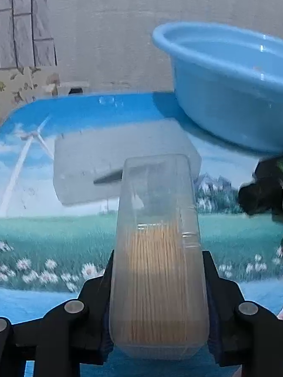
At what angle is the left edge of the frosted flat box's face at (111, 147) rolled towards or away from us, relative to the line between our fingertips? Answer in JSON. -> {"direction": "towards", "degrees": 3}
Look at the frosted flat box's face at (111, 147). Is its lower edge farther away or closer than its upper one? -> Closer.
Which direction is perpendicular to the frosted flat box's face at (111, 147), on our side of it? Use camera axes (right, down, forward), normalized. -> x=0.02, y=-0.68, z=-0.73
